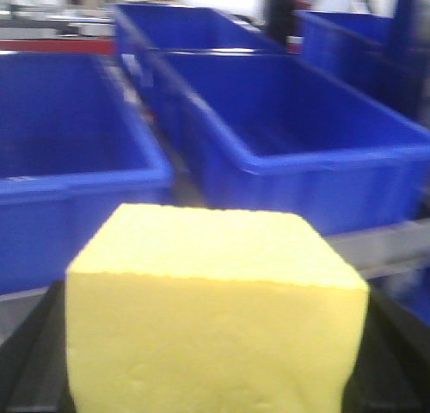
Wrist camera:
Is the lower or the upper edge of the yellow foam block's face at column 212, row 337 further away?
Lower
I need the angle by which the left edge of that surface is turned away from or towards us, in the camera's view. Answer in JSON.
{"direction": "towards", "degrees": 2}
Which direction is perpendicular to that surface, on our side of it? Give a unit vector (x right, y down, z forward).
x=0.03, y=0.38, z=-0.92
